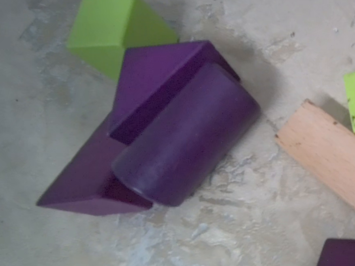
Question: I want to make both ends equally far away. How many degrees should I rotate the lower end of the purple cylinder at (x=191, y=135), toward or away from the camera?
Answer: Turn it toward the camera by 6°.

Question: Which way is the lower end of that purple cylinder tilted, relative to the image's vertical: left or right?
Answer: Left.

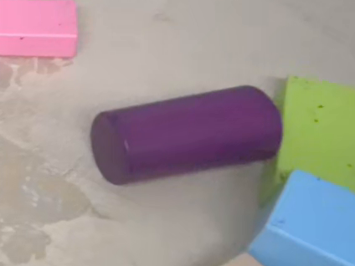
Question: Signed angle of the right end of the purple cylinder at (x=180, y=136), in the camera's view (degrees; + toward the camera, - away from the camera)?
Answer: -29

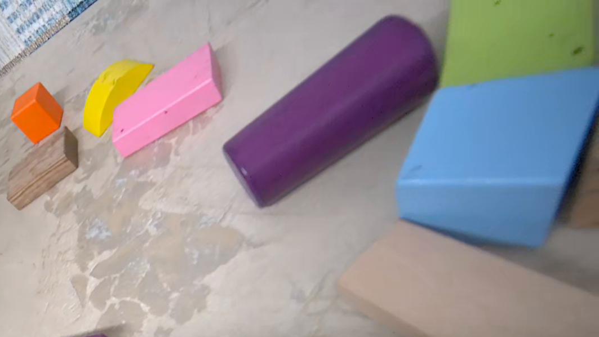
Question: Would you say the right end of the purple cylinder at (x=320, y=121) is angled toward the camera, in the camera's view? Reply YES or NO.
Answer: NO

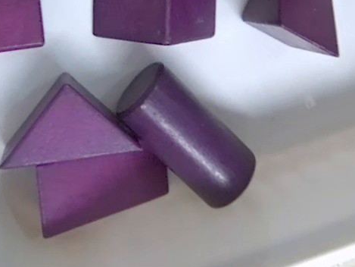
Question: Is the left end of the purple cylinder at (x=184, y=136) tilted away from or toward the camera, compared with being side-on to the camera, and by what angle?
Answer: Toward the camera by 20°.

